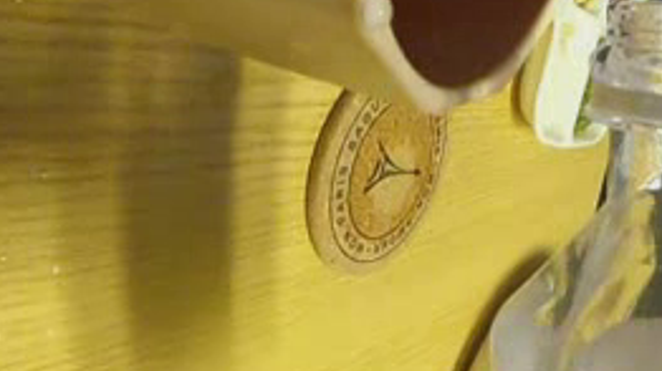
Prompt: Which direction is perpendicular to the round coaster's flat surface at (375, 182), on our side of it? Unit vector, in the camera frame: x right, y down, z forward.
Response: (0.80, 0.22, -0.55)

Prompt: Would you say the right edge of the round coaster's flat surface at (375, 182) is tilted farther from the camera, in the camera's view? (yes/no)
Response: Yes.

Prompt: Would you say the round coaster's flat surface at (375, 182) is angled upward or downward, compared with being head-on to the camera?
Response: Down.

